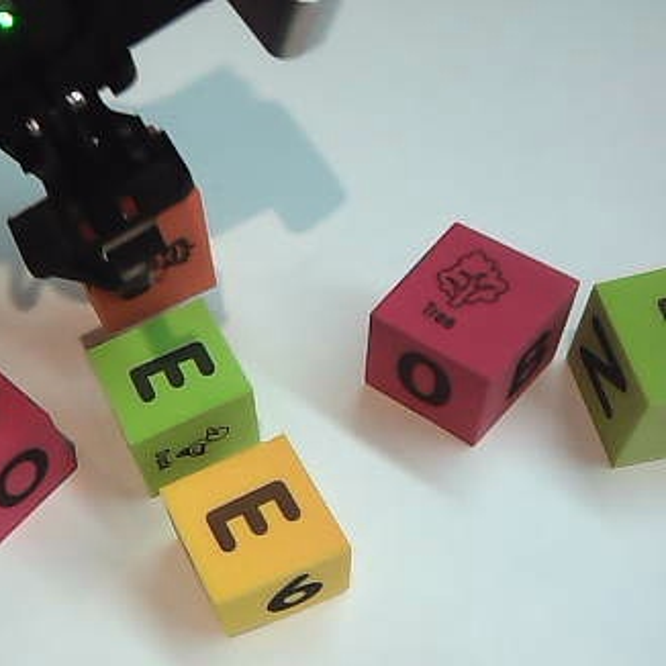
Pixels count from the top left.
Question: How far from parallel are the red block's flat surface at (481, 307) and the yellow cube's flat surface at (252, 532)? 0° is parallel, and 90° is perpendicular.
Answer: 2°

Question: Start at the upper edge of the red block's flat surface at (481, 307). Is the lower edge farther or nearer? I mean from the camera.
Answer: Nearer

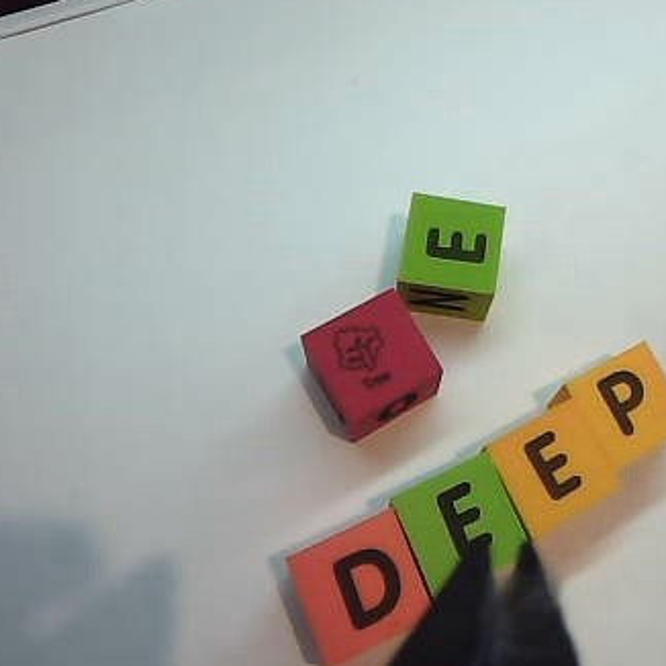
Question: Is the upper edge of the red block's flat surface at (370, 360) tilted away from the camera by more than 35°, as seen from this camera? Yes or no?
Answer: No

